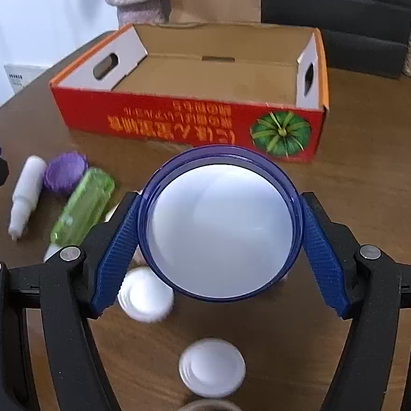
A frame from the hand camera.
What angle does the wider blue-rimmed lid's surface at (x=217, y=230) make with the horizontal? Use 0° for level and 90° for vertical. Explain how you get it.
Normal (right, down, forward): [-0.01, -0.24, -0.97]
Up: [-0.09, -0.58, -0.81]
Result: 22°
